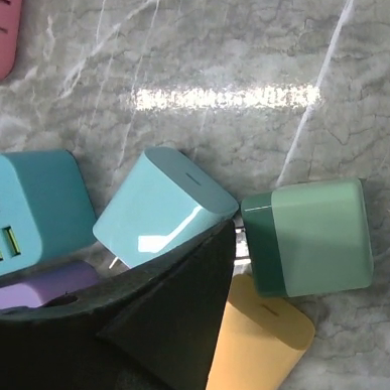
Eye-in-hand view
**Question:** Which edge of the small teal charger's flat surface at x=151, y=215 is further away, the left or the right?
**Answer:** the left edge

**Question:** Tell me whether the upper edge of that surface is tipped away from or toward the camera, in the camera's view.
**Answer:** toward the camera

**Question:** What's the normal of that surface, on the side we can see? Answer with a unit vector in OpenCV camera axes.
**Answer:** [-0.47, 0.15, -0.87]

